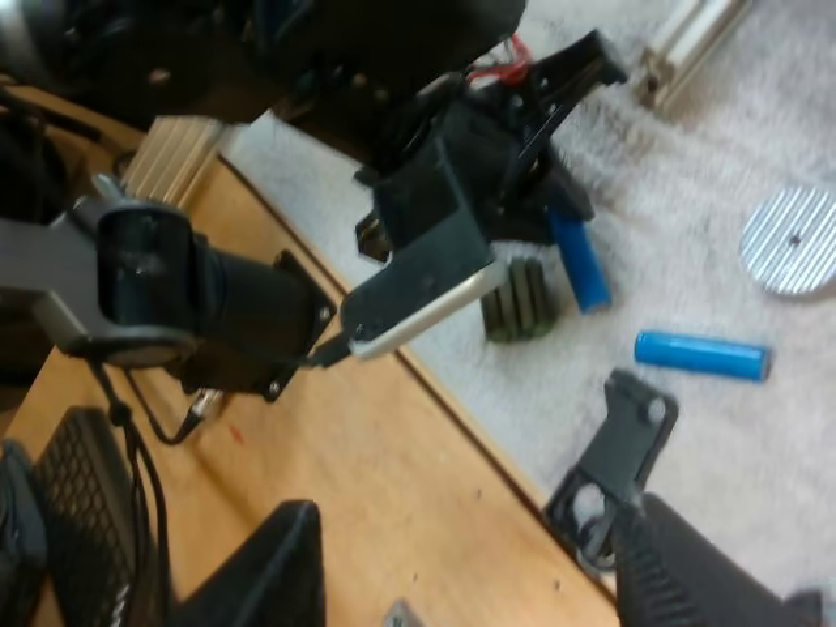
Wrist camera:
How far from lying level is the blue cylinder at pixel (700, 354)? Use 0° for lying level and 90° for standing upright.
1°
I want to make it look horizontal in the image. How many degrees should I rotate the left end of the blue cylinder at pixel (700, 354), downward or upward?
Turn it 10° down
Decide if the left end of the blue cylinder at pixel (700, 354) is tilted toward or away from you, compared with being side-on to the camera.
Away
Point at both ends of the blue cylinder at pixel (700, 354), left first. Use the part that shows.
(635, 343) and (769, 366)
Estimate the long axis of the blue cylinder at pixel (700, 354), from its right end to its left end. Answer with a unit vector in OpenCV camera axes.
(-0.77, -0.14, 0.62)
